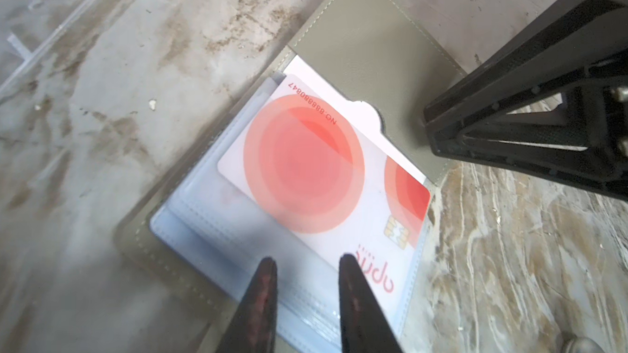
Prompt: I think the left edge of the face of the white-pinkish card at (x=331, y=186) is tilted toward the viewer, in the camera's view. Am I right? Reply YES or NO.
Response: YES

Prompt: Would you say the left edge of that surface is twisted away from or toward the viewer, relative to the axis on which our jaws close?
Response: Toward.

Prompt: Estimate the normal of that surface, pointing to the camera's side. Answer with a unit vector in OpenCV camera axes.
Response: x=0.40, y=-0.13, z=-0.91

